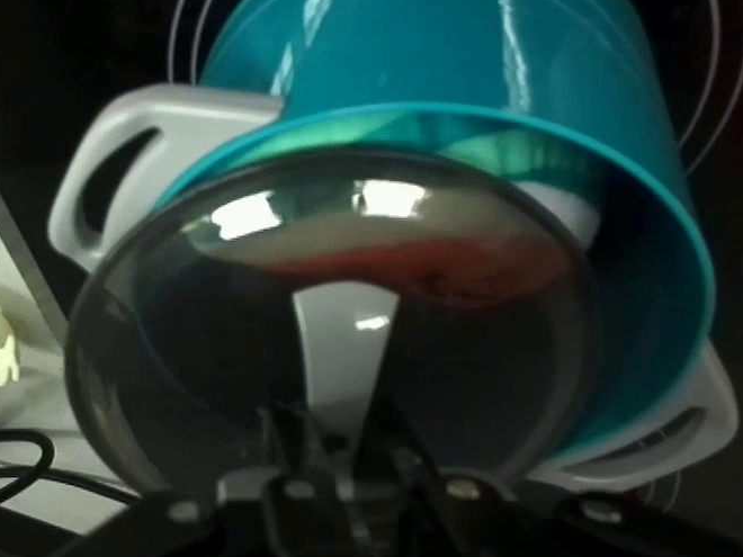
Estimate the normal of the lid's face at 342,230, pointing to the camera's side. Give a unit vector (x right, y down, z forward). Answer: (0.06, 0.62, -0.78)
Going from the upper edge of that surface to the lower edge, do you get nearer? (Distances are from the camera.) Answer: No
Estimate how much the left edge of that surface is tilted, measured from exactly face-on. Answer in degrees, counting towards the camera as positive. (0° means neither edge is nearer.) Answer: 3
